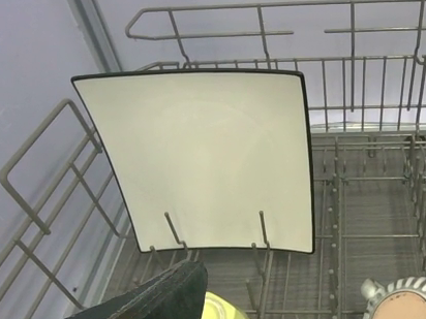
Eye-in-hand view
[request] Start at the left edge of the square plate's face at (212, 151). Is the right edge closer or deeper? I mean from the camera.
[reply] Closer.
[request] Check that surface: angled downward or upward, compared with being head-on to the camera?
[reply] Downward.
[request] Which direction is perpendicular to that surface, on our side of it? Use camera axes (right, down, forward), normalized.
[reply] (-0.26, 0.48, -0.84)
